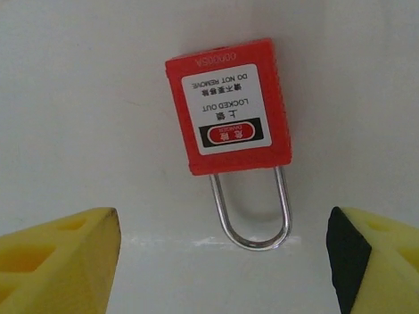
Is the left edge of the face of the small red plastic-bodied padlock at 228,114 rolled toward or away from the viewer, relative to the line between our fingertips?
away from the viewer

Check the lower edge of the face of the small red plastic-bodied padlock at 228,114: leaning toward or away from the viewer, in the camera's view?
away from the viewer

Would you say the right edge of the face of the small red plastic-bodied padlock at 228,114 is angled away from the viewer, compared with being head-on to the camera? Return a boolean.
false

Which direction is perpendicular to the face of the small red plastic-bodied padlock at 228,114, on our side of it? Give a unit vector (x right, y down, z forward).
[-0.20, 0.39, -0.90]

